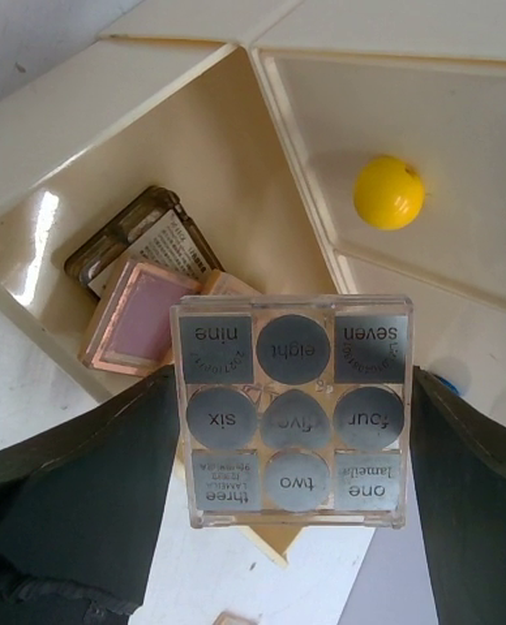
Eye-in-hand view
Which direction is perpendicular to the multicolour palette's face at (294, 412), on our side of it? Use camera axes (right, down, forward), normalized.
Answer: x=-0.13, y=0.18, z=-0.98
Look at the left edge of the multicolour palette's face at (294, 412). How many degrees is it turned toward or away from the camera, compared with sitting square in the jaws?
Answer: 0°
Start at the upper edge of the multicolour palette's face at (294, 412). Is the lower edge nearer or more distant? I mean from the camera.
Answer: more distant
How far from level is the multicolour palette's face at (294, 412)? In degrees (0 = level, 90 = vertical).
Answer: 50°
